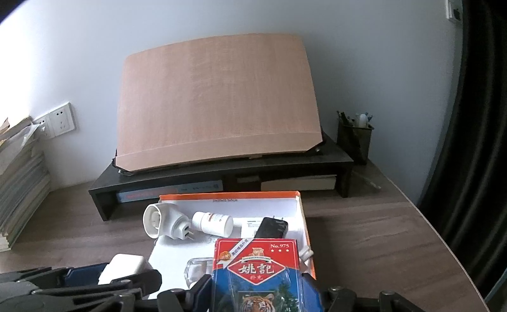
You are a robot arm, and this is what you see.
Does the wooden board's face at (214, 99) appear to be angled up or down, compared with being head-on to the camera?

Up

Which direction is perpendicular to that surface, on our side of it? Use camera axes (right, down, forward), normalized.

[0.03, -0.18, -0.98]

